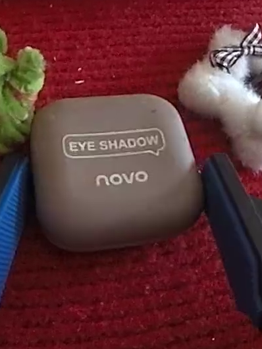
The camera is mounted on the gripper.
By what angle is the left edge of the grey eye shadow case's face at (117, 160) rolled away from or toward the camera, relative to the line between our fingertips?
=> 5° toward the camera
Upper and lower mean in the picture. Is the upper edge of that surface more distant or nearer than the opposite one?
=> more distant
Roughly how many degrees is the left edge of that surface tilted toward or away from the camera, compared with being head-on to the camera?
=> 7° toward the camera
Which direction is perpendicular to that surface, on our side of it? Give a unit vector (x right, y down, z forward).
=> x=0.13, y=-0.40, z=-0.90
